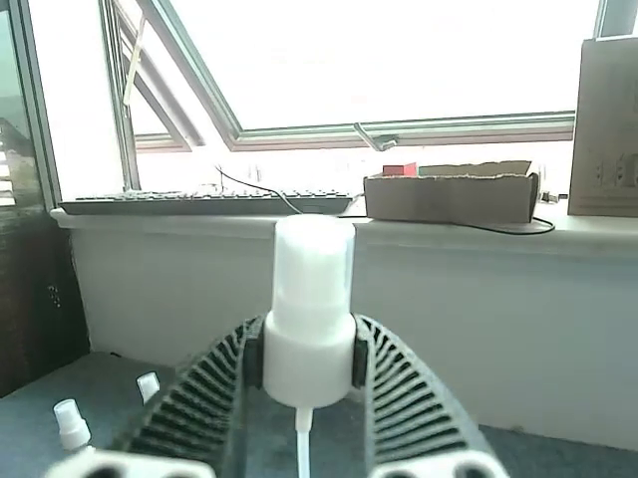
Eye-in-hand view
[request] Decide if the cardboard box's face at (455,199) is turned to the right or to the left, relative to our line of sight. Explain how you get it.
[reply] Normal (right, down, forward): [-0.50, 0.38, -0.78]
Result: Left
